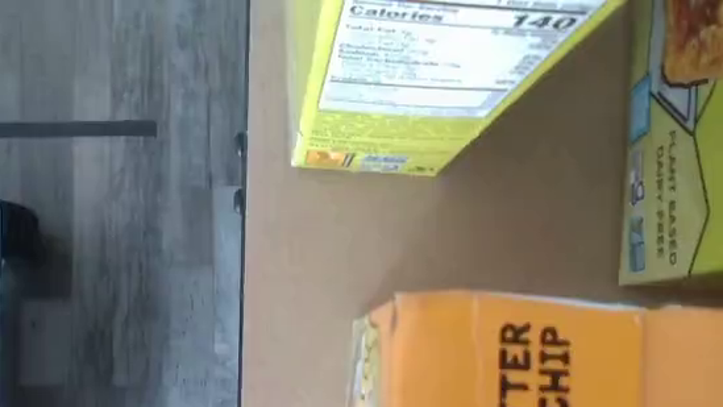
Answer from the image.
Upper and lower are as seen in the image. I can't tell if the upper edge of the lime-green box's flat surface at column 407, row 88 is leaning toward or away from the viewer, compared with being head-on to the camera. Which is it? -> toward
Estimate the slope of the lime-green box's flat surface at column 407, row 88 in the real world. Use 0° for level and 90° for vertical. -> 90 degrees
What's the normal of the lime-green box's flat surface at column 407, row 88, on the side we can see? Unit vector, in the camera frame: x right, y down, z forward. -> (-0.04, 0.98, -0.18)
